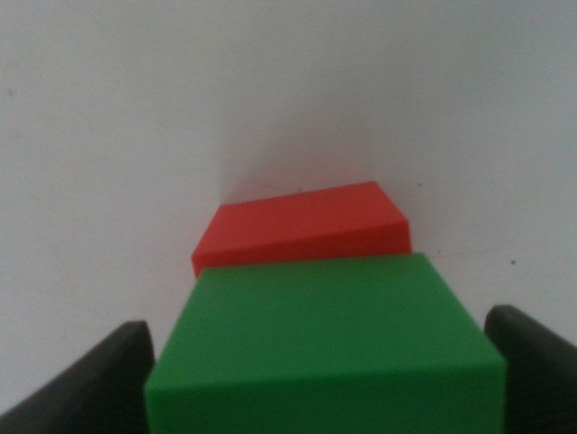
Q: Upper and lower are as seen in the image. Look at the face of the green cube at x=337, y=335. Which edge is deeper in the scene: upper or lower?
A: the upper edge
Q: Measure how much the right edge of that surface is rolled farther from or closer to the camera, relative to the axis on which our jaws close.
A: farther from the camera by 3°
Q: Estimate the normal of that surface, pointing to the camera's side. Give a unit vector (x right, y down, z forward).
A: x=0.00, y=-0.96, z=-0.29
